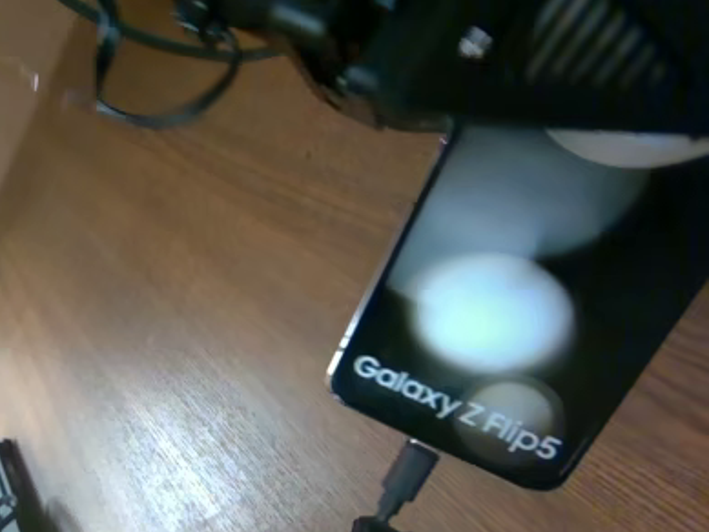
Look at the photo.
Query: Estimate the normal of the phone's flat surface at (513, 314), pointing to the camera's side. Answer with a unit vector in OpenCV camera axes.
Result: [-0.06, 0.03, -1.00]
